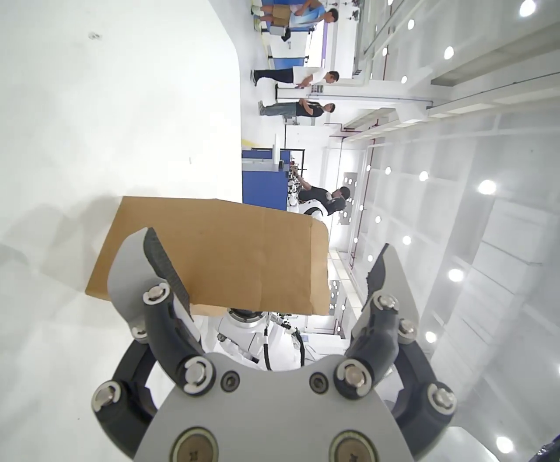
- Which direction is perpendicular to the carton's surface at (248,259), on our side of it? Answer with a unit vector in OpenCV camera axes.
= x=0.06, y=-0.38, z=-0.92
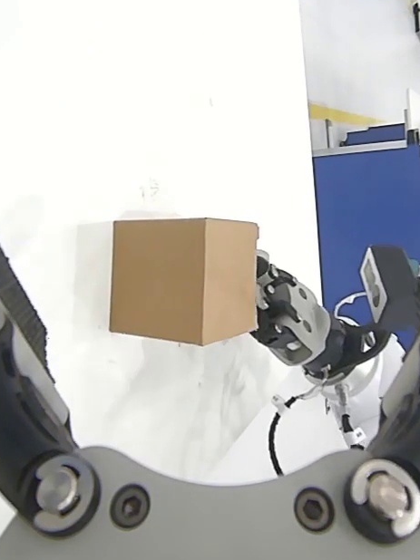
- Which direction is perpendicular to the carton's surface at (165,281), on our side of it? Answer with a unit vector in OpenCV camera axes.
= x=-0.50, y=0.06, z=-0.87
